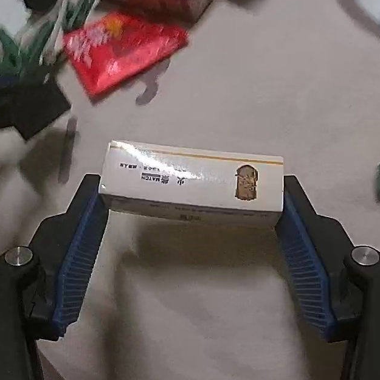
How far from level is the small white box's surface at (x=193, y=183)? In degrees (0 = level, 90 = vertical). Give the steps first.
Normal (right, down, forward): (-0.03, -0.31, -0.95)
Up: (-0.26, -0.40, -0.88)
Result: 15°
